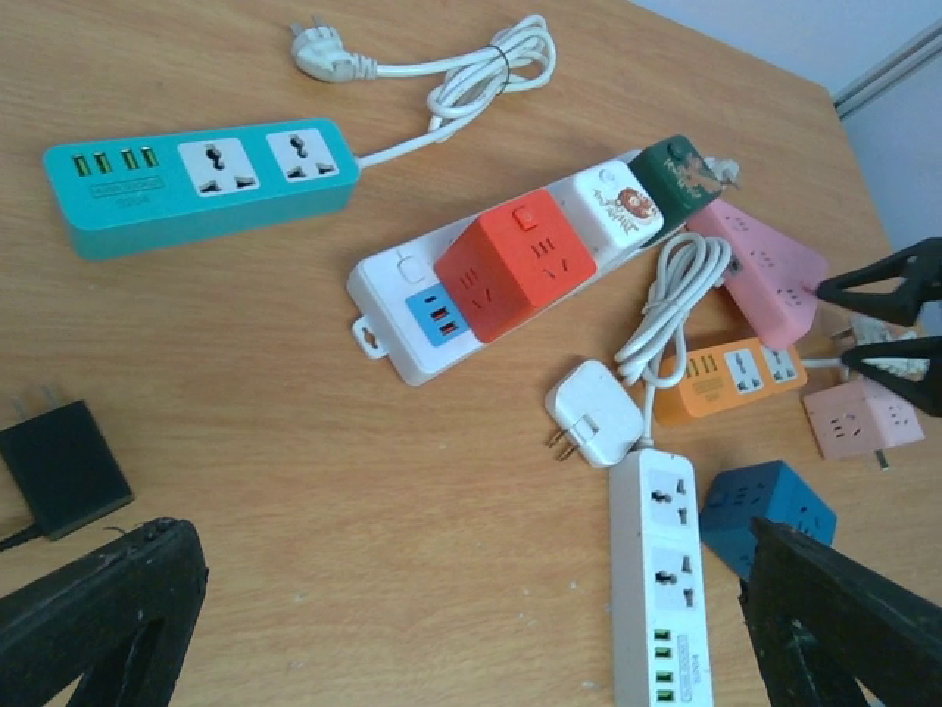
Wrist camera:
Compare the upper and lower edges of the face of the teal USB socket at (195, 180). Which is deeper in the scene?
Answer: the upper edge
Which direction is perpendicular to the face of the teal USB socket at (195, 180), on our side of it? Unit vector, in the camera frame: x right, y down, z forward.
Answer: (0.45, -0.34, -0.83)
